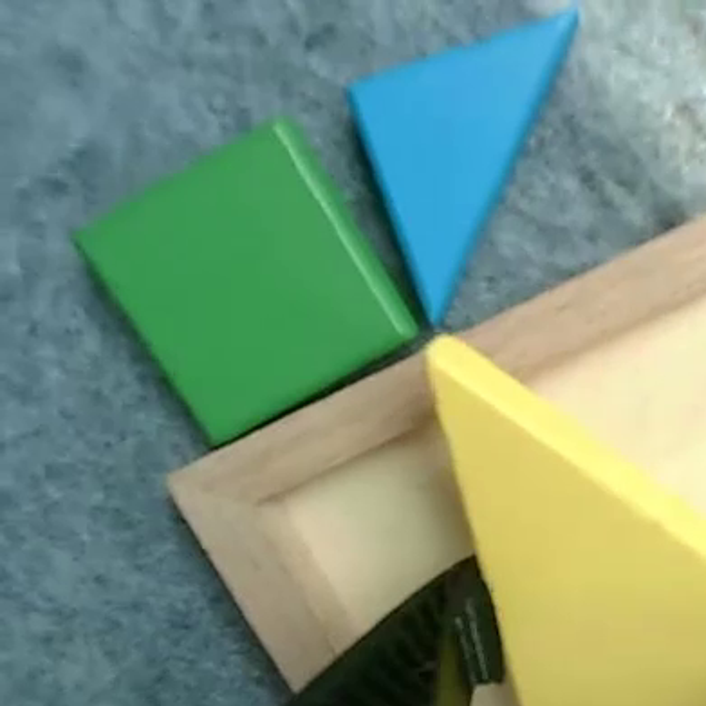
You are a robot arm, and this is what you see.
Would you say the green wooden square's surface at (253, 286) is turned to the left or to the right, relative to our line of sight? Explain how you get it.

Normal (right, down, forward): [-0.24, 0.12, -0.96]
Result: to the left

